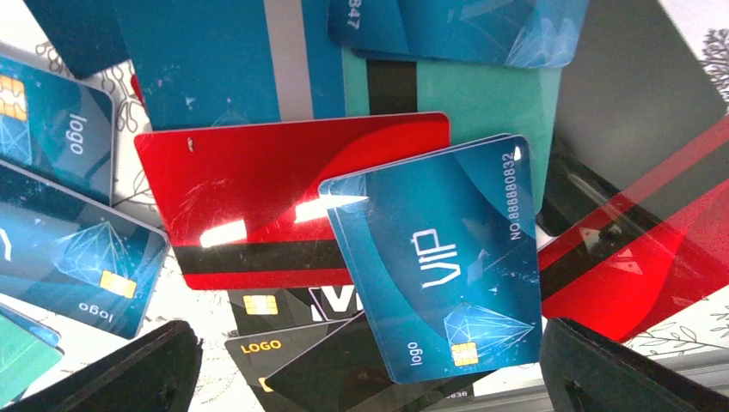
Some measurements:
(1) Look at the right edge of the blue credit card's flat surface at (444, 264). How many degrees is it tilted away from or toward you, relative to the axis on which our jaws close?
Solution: Toward me by 1°
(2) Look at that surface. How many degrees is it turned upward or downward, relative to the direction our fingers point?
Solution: Downward by 1°
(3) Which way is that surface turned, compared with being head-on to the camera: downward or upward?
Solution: Downward
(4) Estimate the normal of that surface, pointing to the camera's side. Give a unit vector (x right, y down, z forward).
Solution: x=-0.04, y=0.44, z=-0.90
